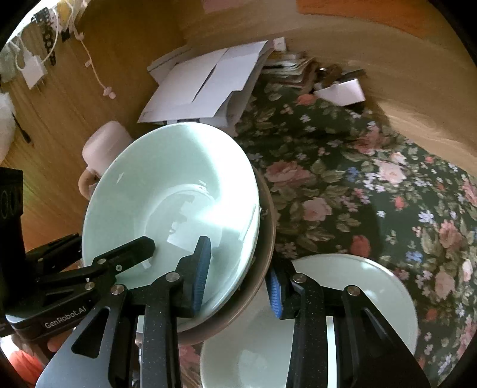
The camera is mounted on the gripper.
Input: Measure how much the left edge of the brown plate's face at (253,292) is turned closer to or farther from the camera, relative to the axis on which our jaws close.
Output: Farther by 9°
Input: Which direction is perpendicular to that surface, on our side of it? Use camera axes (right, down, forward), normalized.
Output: (-0.13, -0.49, -0.86)
